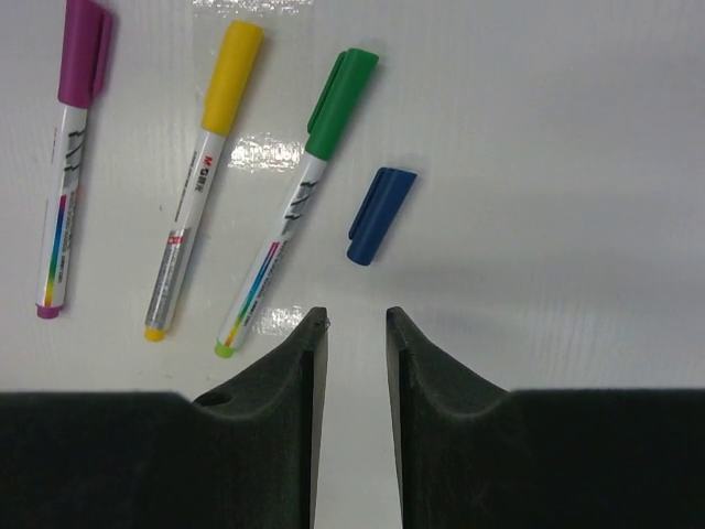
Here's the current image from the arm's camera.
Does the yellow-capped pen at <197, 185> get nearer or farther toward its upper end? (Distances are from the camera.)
Nearer
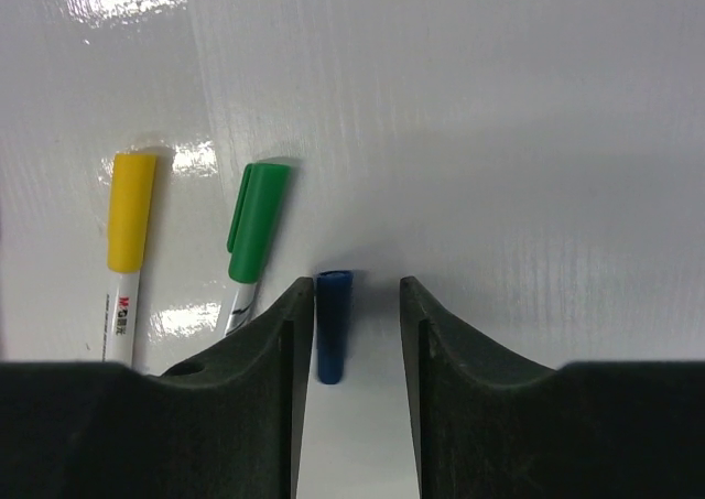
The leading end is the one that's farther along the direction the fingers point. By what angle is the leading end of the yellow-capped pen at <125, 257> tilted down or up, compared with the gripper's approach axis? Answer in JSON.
{"direction": "up", "degrees": 56}
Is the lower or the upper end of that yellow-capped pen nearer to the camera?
Upper
